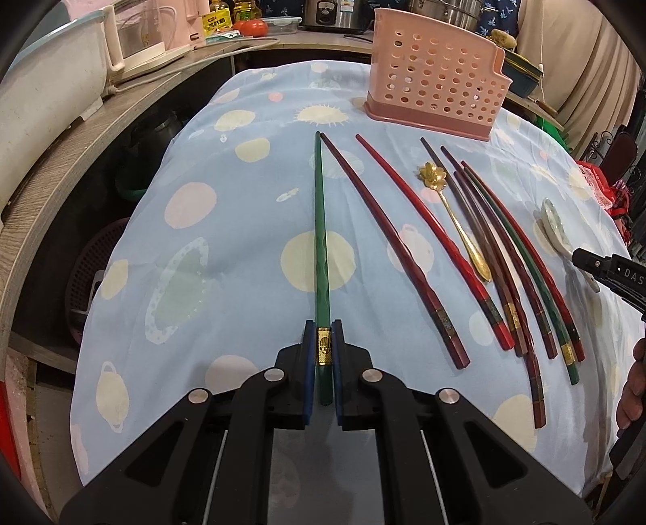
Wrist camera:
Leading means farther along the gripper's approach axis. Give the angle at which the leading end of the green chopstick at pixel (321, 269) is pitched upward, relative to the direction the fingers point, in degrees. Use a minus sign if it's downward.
41
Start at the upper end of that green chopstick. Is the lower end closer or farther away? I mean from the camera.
Closer.
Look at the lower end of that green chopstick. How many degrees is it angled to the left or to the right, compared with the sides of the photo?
2° to the right.
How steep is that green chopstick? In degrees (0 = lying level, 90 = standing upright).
3°.
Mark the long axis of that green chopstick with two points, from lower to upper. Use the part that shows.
(325, 406) and (318, 132)
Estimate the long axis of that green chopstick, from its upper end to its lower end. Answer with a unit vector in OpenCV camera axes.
[0.03, 0.83, -0.56]
